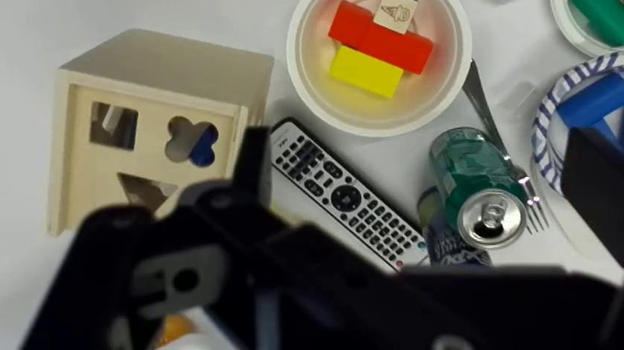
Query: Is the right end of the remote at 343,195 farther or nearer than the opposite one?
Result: Farther
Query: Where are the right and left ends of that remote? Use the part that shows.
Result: 420,264 and 271,130
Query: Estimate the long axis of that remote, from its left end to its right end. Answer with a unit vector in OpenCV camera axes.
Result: [0.72, 0.64, 0.27]
